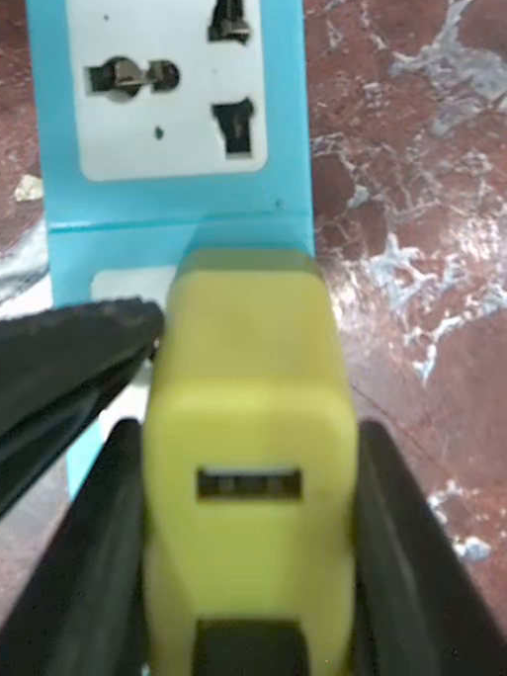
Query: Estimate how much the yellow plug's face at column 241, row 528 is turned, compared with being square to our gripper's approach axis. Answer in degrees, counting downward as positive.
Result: -23
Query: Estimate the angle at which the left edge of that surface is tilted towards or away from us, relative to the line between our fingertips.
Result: 2° away from us.
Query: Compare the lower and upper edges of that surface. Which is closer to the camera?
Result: The upper edge.
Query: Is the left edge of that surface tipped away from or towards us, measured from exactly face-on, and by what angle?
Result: 3° away from us.
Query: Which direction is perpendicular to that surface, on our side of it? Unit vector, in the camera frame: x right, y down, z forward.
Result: x=-0.03, y=0.41, z=-0.91
